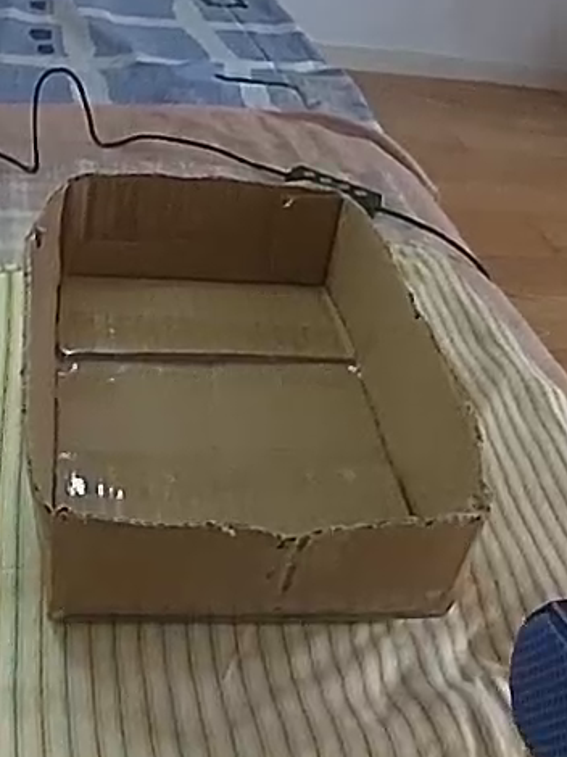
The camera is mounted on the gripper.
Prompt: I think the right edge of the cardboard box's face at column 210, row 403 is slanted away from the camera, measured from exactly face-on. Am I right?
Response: yes

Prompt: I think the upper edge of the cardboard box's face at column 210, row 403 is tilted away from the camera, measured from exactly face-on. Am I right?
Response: yes

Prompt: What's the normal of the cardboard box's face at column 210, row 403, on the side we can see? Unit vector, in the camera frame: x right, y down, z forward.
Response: x=0.16, y=-0.79, z=-0.59

